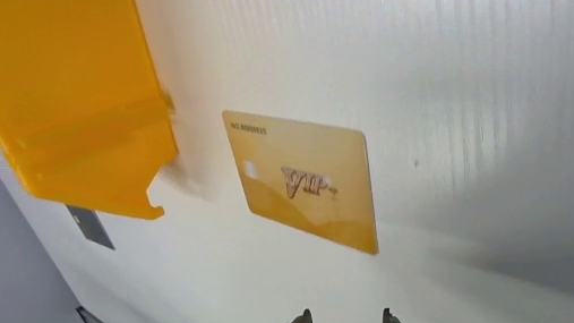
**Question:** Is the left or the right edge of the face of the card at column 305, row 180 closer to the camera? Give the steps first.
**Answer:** Normal (right, down, forward): (-0.72, 0.38, -0.58)
Result: Right

